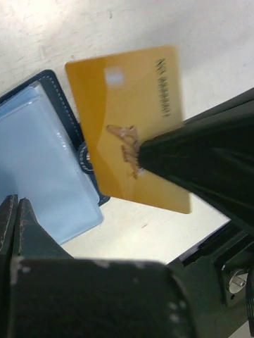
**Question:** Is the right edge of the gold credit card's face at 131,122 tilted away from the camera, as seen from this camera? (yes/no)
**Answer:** no

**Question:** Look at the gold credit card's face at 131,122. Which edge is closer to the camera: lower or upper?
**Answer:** upper

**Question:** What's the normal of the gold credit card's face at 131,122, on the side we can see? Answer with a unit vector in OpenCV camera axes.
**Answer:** [-0.41, 0.56, -0.72]

